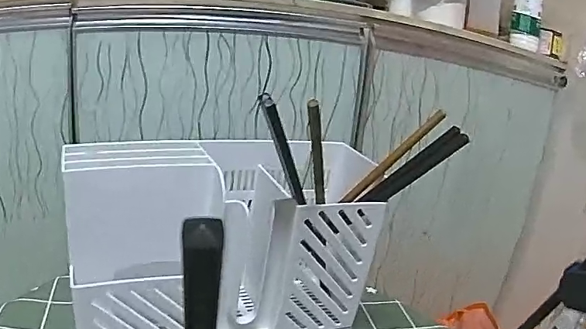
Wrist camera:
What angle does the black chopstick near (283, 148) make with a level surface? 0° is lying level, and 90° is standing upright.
57 degrees

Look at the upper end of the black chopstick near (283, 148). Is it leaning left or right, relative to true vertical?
Left

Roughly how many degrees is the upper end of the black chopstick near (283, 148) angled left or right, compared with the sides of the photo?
18 degrees left

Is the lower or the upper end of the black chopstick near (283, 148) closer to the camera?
Upper

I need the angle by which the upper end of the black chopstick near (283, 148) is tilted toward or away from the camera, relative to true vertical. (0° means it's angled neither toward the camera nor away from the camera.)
28 degrees toward

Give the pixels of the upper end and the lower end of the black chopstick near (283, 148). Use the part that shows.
(263, 92) and (301, 205)

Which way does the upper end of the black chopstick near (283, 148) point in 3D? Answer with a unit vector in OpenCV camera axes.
(-0.21, -0.70, -0.68)

